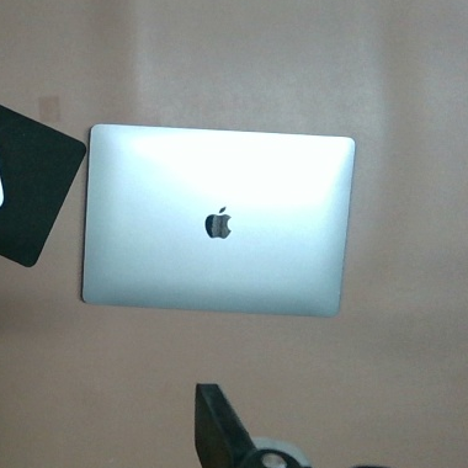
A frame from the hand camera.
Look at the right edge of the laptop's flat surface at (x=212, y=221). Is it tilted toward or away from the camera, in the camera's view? Away from the camera.
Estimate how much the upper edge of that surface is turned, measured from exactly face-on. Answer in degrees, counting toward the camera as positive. 6
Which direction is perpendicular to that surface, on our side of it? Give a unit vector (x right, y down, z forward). [0.27, 0.13, -0.96]
